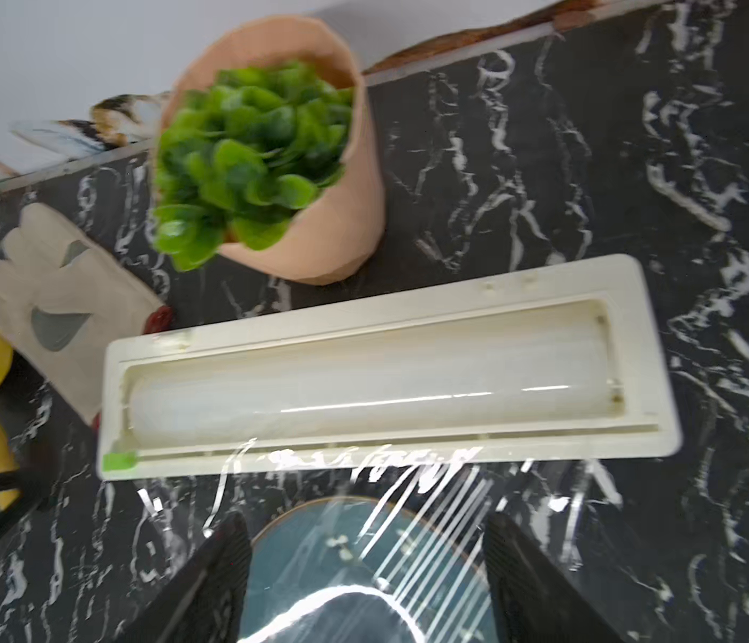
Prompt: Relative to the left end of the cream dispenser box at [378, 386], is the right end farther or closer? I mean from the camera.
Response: Closer

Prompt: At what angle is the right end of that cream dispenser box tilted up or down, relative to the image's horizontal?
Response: Up by 8°

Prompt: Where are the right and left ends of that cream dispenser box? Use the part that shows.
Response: [663, 347] and [96, 425]

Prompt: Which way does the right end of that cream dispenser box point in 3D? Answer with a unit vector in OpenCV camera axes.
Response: [0.95, -0.17, -0.26]

